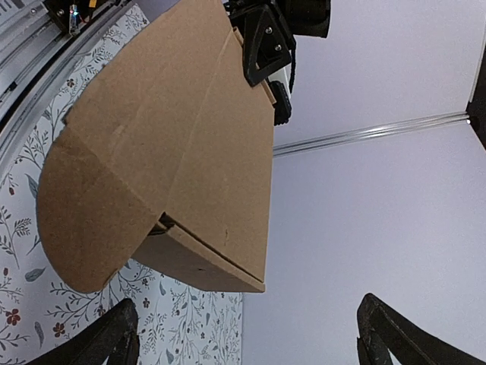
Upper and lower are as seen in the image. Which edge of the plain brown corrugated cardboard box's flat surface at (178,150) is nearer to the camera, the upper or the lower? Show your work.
Normal (right, down, forward): x=0.90, y=-0.14, z=-0.41
Result: lower
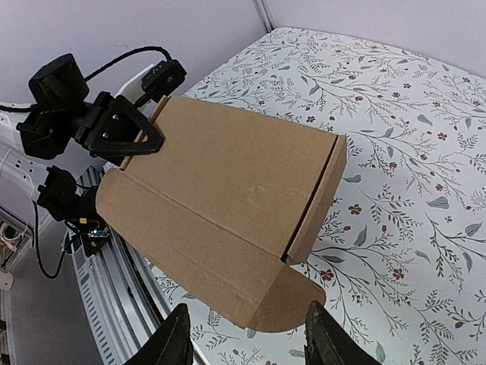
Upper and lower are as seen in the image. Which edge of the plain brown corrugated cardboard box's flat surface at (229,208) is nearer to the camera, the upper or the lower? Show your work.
Normal (right, down, forward): x=-0.33, y=-0.39, z=-0.86
Result: lower
